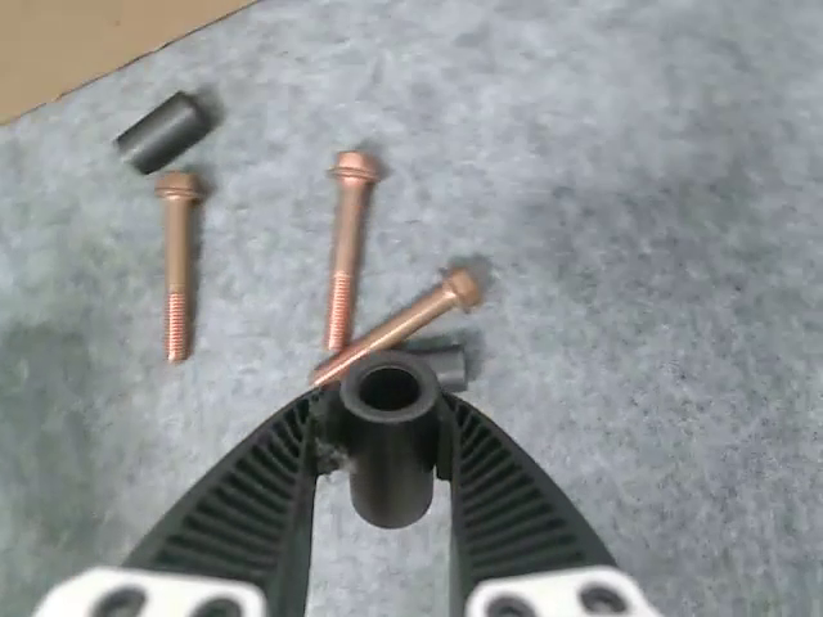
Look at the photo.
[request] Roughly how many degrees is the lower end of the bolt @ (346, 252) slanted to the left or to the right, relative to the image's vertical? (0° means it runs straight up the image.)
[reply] 7° to the left
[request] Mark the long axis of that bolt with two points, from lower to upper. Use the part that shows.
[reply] (334, 351) and (358, 151)
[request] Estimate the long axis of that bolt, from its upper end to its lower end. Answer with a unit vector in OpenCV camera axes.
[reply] x=-0.13, y=0.99, z=0.09
